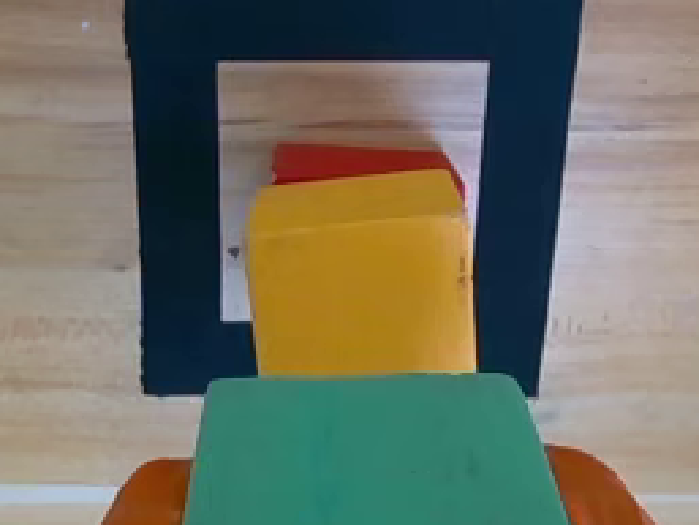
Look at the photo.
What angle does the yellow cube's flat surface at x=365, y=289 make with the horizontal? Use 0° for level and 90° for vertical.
2°.

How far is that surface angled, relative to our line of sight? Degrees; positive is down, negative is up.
17

